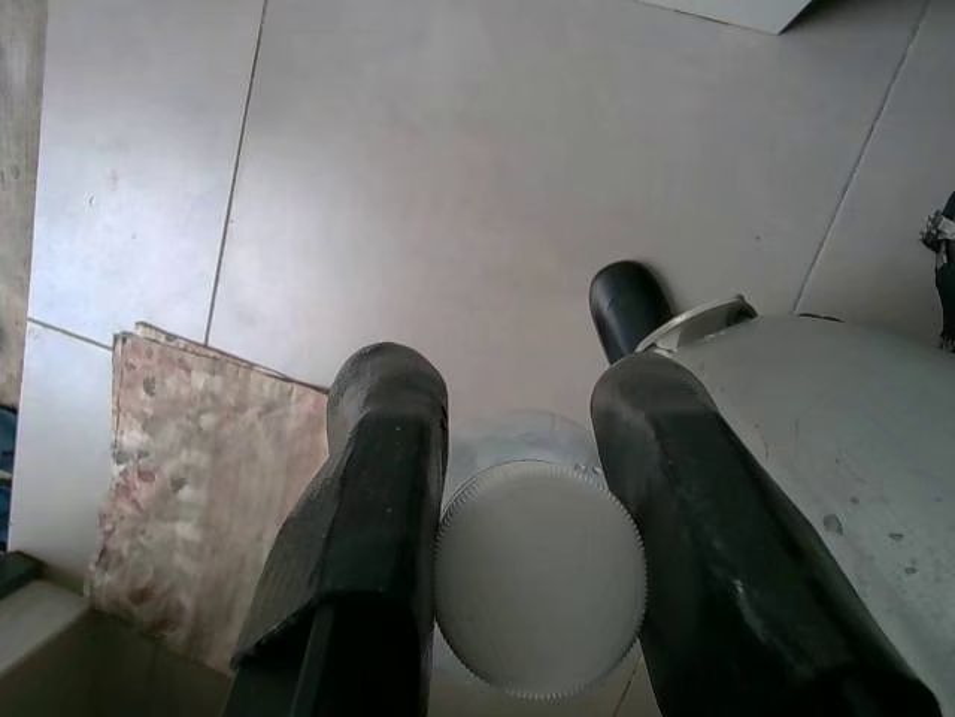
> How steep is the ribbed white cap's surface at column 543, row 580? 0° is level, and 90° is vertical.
23°
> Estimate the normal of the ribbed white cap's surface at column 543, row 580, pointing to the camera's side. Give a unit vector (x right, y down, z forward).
x=-0.06, y=-0.13, z=-0.99
